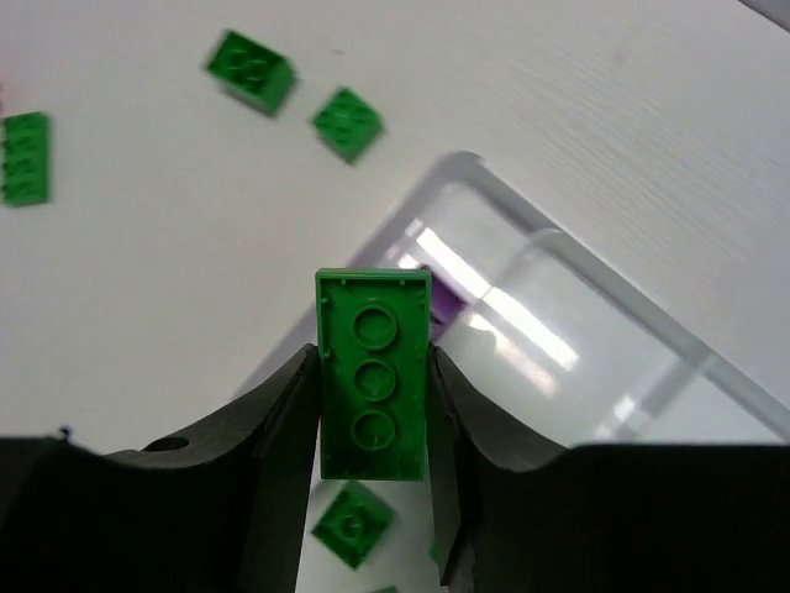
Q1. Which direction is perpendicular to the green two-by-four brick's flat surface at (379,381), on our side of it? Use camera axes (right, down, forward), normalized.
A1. (0.08, 0.11, -0.99)

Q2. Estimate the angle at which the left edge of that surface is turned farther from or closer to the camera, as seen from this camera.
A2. closer by 3°

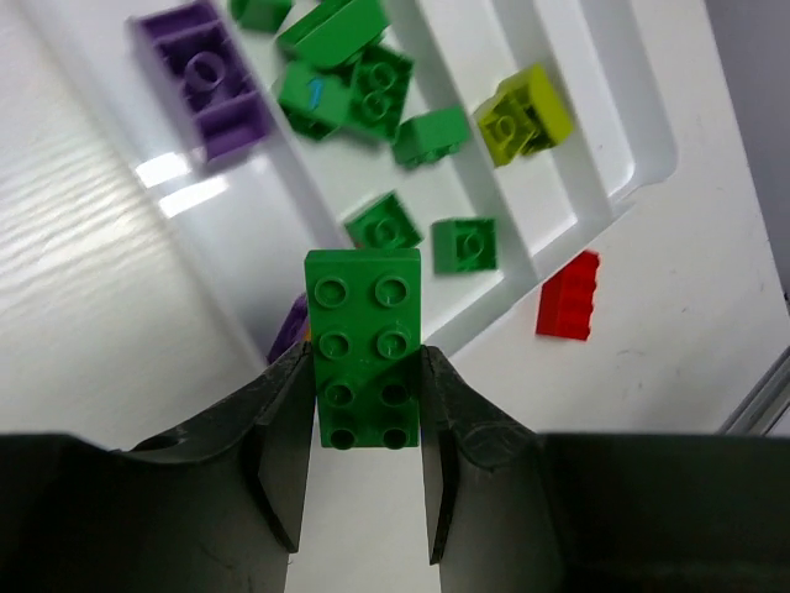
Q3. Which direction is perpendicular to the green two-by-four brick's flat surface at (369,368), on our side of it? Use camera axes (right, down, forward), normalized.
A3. (0.04, 0.34, -0.94)

